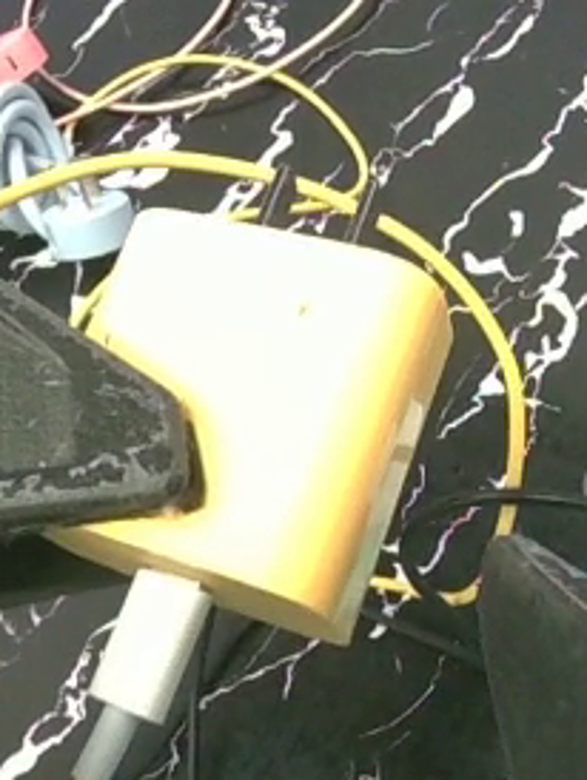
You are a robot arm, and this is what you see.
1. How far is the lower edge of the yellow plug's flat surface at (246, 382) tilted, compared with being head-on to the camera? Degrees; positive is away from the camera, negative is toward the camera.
-24
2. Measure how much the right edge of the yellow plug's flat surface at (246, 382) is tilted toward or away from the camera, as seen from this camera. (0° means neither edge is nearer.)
toward by 16 degrees
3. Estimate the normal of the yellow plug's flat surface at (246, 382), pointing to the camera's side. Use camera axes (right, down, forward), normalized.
x=-0.22, y=-0.38, z=-0.90
